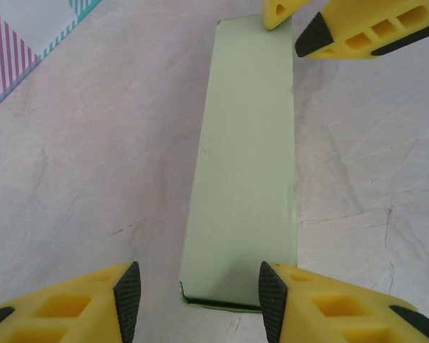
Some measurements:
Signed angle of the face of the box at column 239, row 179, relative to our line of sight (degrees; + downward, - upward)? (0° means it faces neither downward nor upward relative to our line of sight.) -24
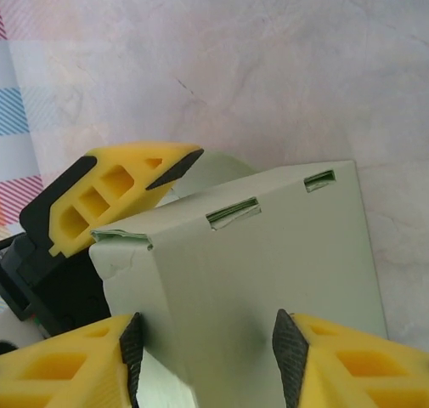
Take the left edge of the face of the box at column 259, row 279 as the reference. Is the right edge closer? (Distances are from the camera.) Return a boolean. false
